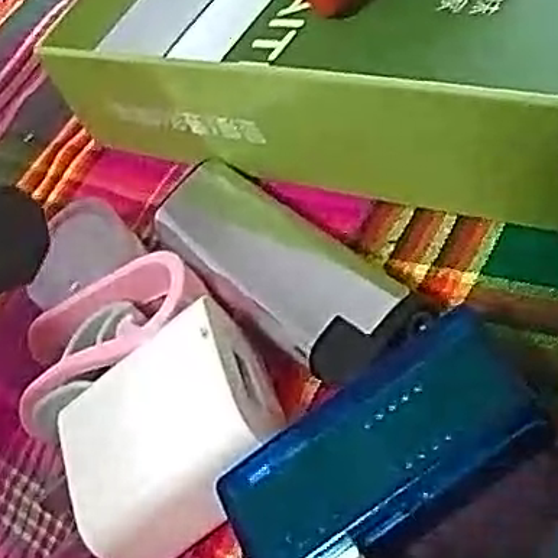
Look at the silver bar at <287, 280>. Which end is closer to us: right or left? the right end
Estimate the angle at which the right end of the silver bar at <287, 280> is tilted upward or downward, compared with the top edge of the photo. downward by 38 degrees
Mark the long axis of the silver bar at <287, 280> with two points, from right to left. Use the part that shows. <405, 369> and <173, 185>
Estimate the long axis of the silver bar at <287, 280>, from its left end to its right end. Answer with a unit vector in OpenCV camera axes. (0.53, 0.39, -0.75)
